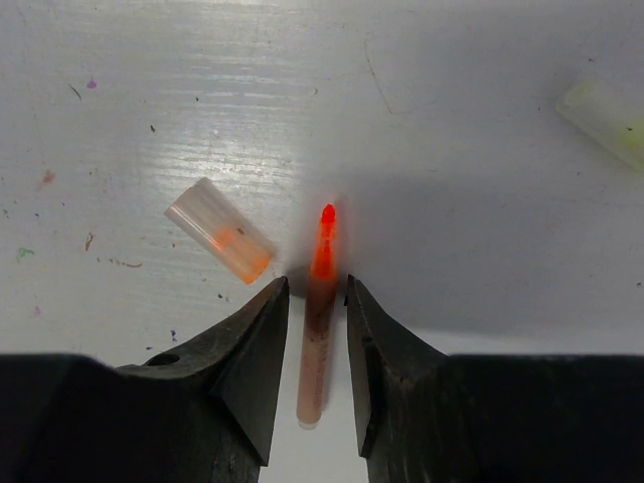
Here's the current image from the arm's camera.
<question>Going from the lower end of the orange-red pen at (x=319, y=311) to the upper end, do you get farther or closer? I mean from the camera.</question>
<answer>Closer.</answer>
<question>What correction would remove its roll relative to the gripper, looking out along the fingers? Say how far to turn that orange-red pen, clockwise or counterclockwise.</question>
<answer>Turn it counterclockwise by 6°.</answer>
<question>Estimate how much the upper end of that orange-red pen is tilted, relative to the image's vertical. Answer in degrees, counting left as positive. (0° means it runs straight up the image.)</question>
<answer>-6</answer>
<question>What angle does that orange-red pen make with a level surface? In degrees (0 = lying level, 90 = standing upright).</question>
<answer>2°.</answer>
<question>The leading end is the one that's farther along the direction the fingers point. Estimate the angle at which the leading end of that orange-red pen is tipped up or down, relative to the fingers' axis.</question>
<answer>Up by 66°.</answer>
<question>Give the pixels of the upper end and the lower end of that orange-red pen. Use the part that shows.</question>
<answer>(x=330, y=204) and (x=307, y=428)</answer>
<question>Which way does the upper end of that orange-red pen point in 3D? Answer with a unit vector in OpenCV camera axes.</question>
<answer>(0.09, -0.89, -0.44)</answer>
